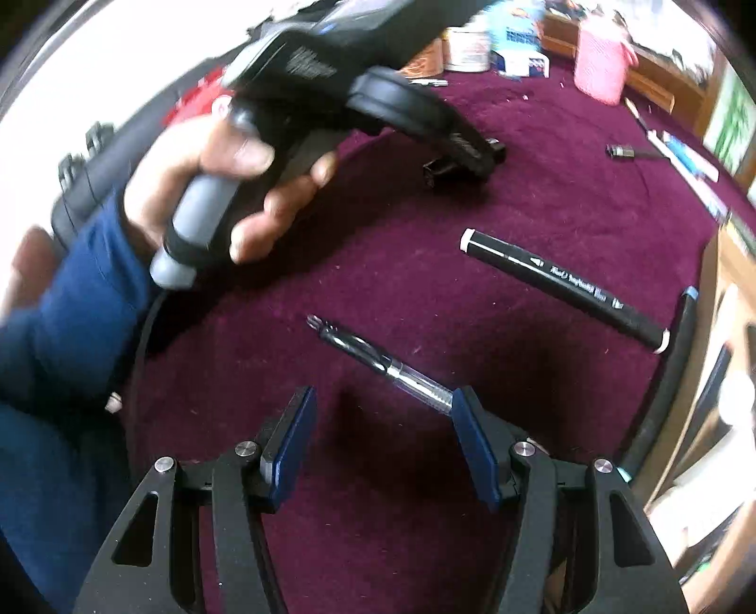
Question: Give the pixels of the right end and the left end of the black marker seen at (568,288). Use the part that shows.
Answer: (665,350) and (462,237)

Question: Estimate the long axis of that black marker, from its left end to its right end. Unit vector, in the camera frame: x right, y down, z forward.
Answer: x=0.80, y=0.44, z=-0.41

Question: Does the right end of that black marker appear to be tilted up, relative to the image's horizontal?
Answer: No

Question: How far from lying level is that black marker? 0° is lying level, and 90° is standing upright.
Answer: 1°

